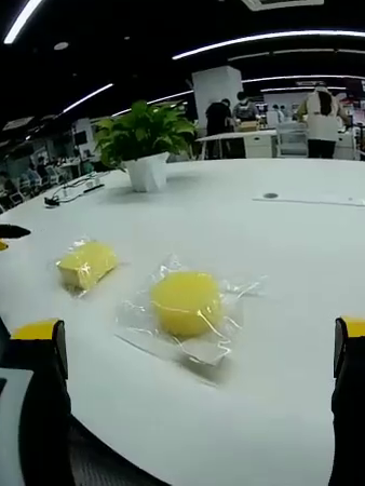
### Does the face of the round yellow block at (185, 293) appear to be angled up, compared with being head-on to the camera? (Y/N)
Y

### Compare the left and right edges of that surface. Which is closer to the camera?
Right.

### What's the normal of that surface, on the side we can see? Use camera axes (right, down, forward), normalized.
(-0.27, -0.81, -0.53)

